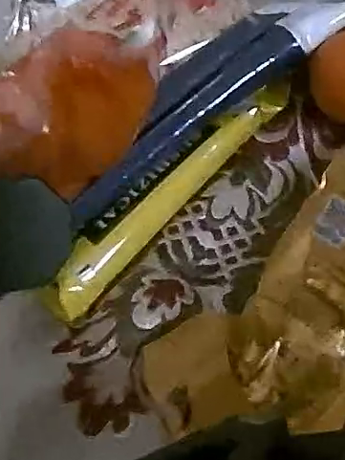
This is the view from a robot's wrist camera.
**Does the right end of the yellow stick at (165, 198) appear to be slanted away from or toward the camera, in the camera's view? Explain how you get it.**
Ends: right (285, 91); left (53, 312)
Axis, left to right (right, down, forward): [0.73, -0.67, 0.15]
Result: away

